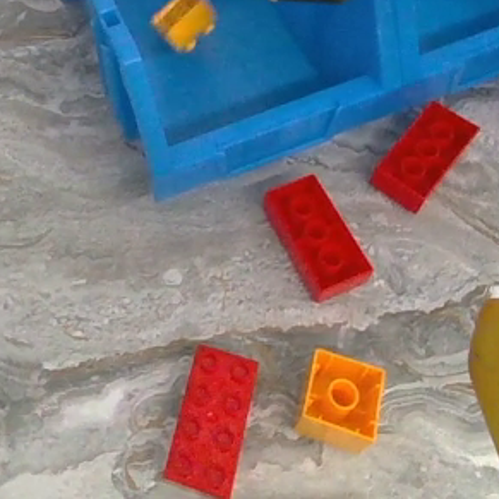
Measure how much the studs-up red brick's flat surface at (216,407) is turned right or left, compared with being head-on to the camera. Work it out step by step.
Normal (right, down, forward): (0.14, -0.37, -0.92)
Result: 6° right
